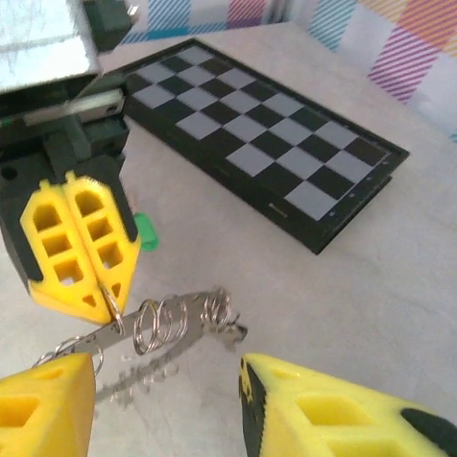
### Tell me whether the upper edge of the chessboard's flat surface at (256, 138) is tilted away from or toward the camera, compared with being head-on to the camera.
away from the camera

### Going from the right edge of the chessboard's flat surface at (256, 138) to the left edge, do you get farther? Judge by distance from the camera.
no

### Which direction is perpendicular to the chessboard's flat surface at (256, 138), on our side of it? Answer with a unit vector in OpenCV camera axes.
[0.19, -0.62, -0.76]

